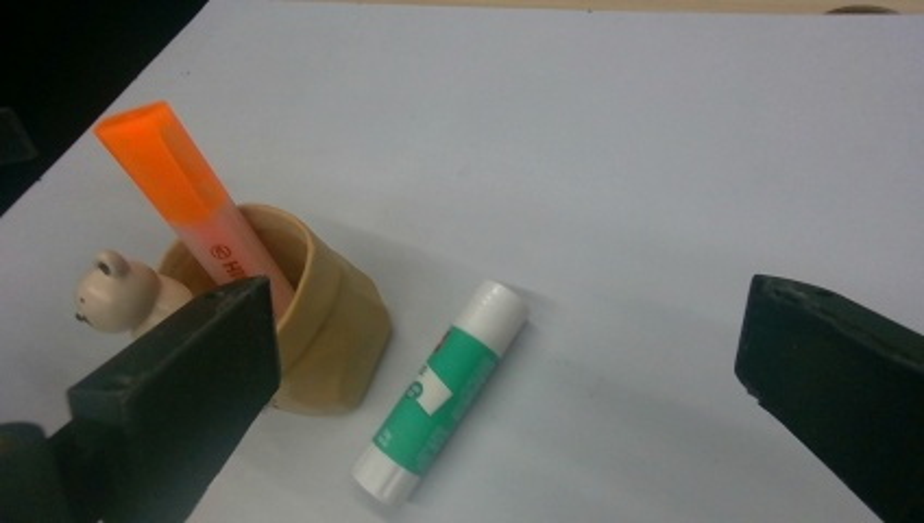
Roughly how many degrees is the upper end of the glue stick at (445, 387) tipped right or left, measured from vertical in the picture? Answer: 34 deg right
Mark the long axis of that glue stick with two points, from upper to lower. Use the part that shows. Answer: (510, 290) and (373, 495)
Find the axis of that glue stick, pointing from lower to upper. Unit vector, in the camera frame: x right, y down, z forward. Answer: x=0.56, y=-0.79, z=0.26
